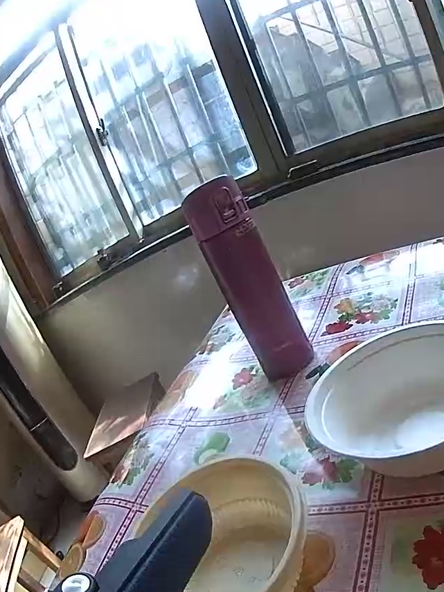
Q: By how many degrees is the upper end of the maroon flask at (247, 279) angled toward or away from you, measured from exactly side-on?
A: toward by 16 degrees
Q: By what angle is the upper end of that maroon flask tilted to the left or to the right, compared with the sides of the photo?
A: left by 25 degrees
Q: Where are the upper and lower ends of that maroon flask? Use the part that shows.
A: (204, 183) and (293, 373)
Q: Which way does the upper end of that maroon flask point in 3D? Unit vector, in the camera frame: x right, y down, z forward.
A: x=-0.45, y=-0.85, z=-0.27
